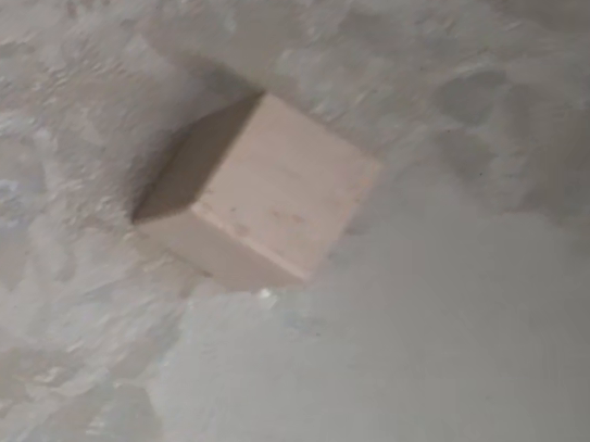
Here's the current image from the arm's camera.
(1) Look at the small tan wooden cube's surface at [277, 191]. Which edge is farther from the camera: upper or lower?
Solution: Upper
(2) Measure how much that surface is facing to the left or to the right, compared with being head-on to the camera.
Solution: Right by 38 degrees
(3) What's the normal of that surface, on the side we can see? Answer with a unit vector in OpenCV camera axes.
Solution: (0.62, -0.14, -0.77)
